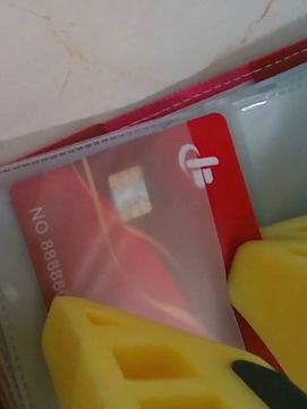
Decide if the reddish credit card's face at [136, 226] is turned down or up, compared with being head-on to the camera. Down
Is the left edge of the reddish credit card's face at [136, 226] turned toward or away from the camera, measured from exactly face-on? Toward the camera
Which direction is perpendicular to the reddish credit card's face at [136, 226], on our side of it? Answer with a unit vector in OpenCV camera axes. (0.55, 0.13, -0.83)
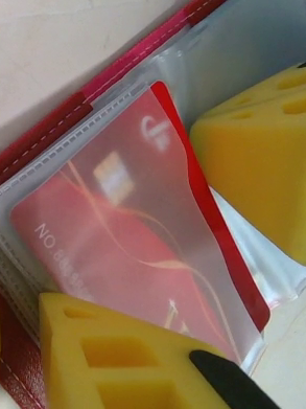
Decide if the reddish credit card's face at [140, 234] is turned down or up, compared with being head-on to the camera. Down
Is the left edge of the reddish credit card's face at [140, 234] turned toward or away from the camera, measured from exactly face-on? Toward the camera
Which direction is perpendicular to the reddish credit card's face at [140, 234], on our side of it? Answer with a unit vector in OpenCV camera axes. (0.71, 0.09, -0.70)
